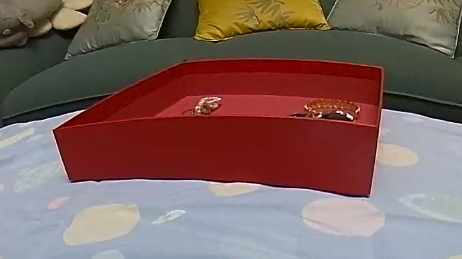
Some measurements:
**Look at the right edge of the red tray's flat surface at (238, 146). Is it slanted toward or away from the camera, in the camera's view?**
toward

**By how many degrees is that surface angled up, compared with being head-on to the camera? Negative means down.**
-25

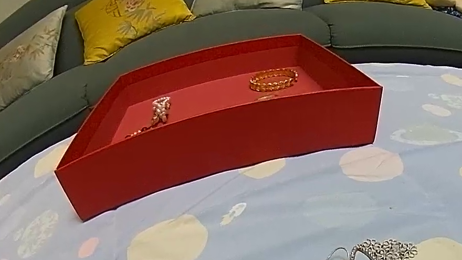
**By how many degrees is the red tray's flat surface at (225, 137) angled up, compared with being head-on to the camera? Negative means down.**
-28

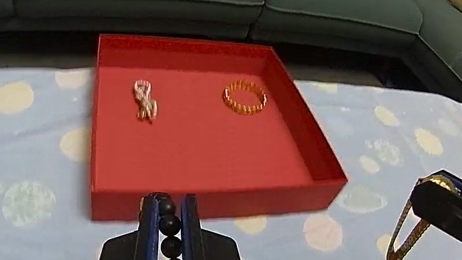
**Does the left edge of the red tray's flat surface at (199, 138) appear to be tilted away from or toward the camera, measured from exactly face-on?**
toward

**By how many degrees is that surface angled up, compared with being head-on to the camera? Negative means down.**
45

